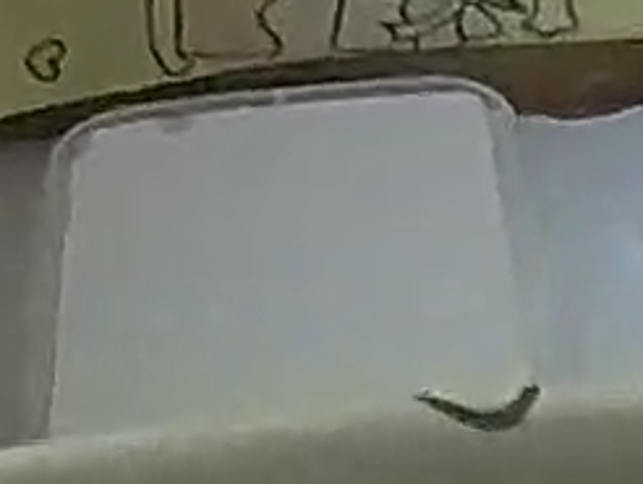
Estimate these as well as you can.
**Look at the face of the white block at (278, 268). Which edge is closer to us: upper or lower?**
Lower.

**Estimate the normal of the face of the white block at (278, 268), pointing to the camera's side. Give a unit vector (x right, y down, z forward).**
(-0.06, -0.73, -0.68)

